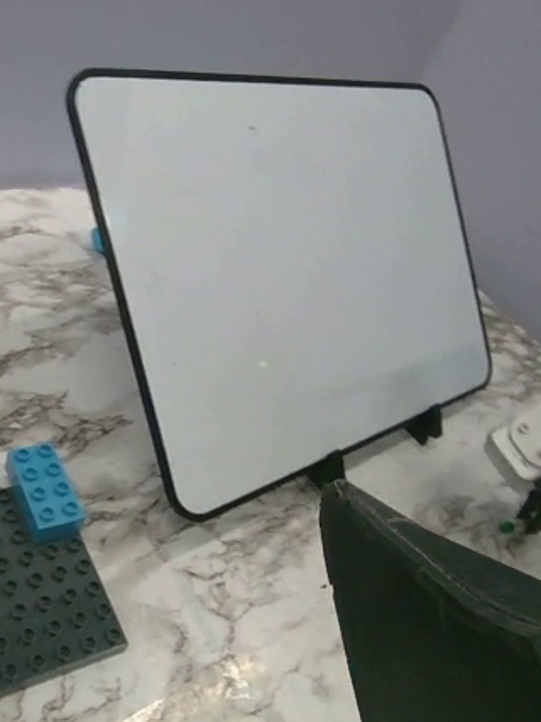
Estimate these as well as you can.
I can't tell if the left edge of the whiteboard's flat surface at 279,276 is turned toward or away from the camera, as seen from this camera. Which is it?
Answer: toward
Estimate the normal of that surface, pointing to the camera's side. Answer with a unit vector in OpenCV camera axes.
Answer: [0.70, -0.12, -0.71]
